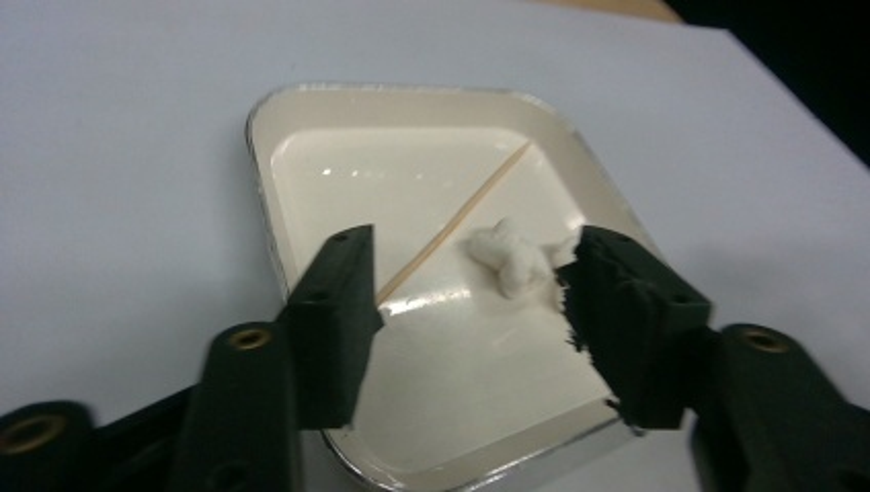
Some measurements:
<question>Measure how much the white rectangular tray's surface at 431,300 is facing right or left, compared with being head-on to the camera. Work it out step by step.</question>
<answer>Normal (right, down, forward): x=0.33, y=-0.53, z=-0.78
Result: Right by 21°</answer>
